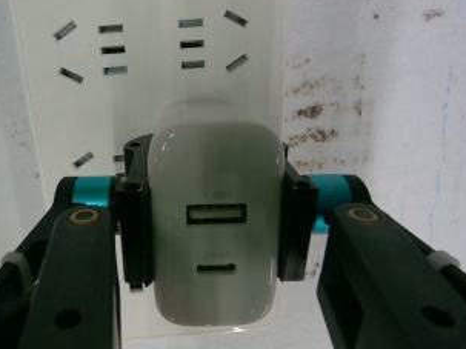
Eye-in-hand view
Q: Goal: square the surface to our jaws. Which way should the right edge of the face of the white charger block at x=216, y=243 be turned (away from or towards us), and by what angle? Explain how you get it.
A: Normal (right, down, forward): x=0.19, y=0.23, z=-0.96
Line between the fingertips: x=0.98, y=0.00, z=0.19
Result: 0°
